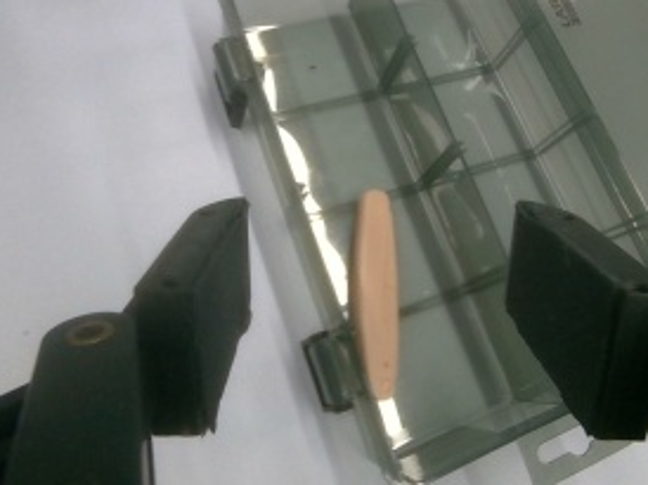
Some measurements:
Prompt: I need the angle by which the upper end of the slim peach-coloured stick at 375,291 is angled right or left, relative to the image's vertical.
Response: 3° left

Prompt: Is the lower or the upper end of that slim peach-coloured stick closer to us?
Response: lower

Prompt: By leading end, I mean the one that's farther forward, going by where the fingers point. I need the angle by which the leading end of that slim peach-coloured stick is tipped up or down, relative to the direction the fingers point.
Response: 44° up

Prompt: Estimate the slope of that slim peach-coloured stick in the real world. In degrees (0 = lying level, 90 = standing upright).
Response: 9°

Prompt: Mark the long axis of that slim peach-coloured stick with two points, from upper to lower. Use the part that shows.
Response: 370,190 and 381,398

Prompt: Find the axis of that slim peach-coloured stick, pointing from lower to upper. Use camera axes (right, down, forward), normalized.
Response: x=-0.01, y=-0.92, z=0.39

